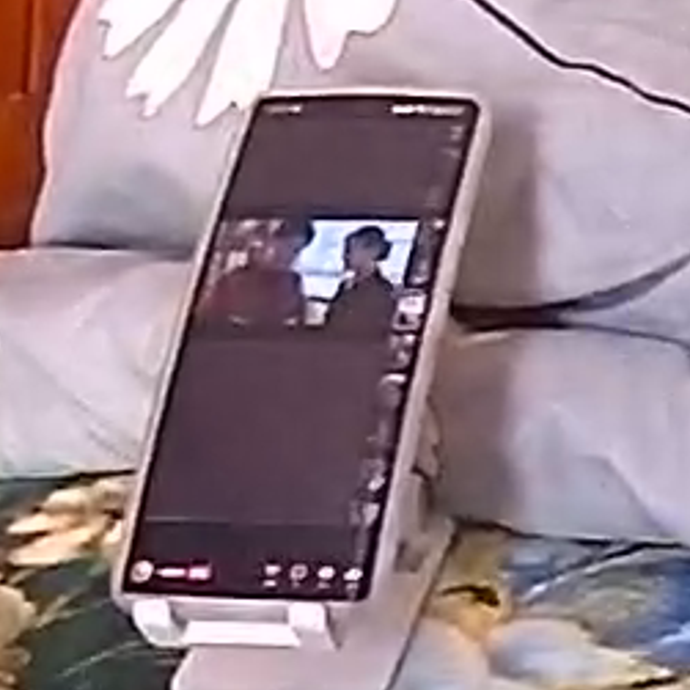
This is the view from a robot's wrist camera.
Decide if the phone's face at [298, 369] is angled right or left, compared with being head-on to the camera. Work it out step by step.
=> Normal (right, down, forward): x=-0.22, y=-0.47, z=-0.86
Result: left
